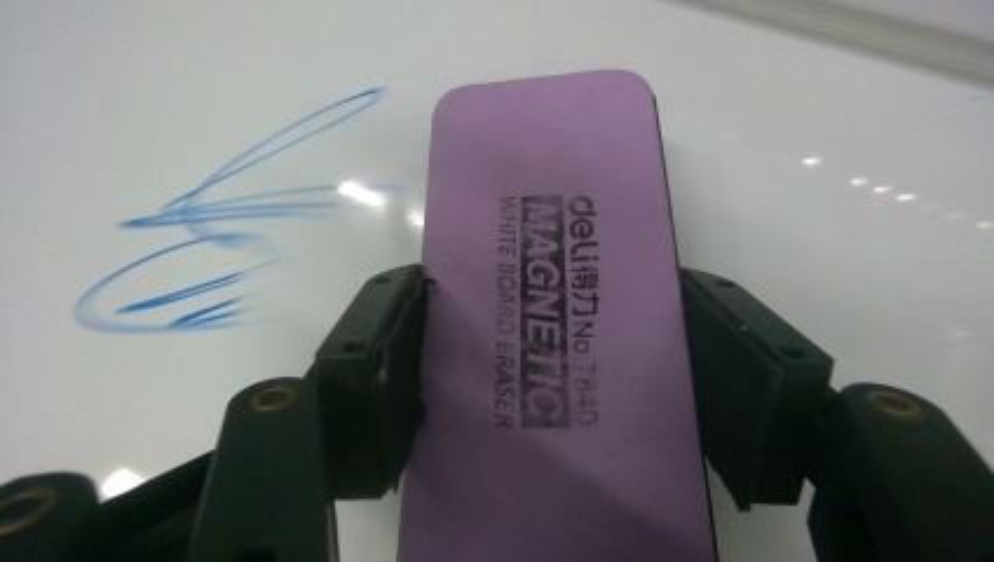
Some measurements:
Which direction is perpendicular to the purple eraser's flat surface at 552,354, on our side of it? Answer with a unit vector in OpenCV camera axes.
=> (-0.14, -0.32, -0.94)
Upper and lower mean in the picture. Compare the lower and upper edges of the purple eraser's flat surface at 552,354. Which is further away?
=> The upper edge.
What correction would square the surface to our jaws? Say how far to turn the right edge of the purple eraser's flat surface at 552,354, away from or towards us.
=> Turn it away from us by 9°.
